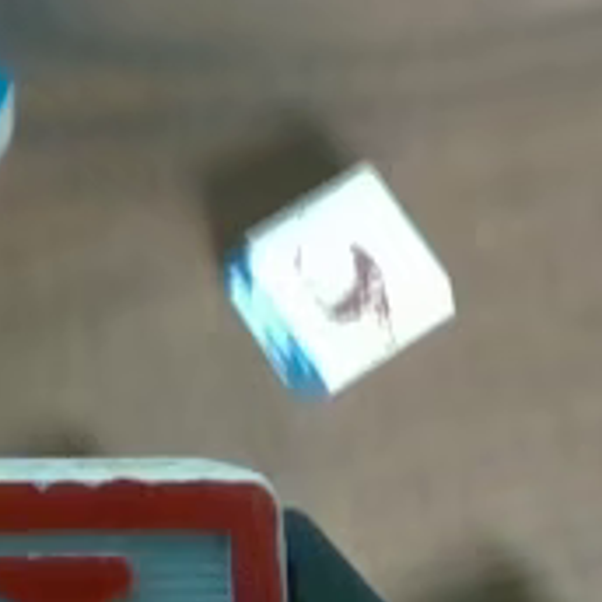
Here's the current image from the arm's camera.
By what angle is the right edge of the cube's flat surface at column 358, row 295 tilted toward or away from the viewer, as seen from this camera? 19 deg away from the viewer.
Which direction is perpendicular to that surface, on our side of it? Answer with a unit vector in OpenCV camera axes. x=0.29, y=-0.06, z=-0.96
